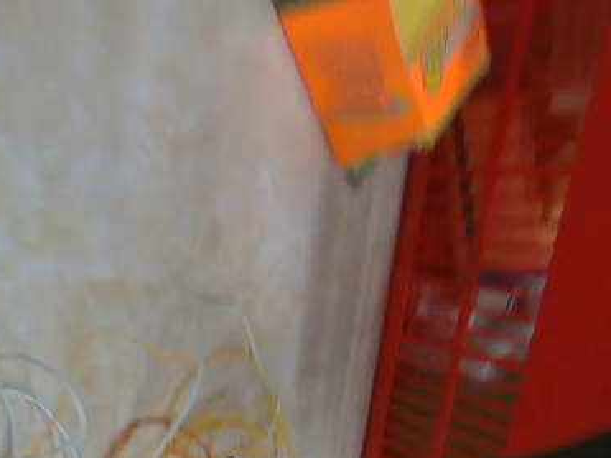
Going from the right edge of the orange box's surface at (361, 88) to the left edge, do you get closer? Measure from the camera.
no
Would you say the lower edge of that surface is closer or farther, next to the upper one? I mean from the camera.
farther
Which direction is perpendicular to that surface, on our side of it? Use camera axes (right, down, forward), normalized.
x=-0.48, y=0.70, z=-0.53
